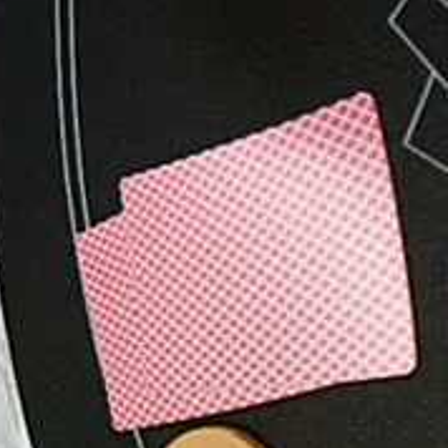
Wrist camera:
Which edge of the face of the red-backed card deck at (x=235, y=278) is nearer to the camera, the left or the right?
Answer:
the right edge
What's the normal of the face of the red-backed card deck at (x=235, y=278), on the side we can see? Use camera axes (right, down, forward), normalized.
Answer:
x=-0.63, y=0.15, z=-0.76
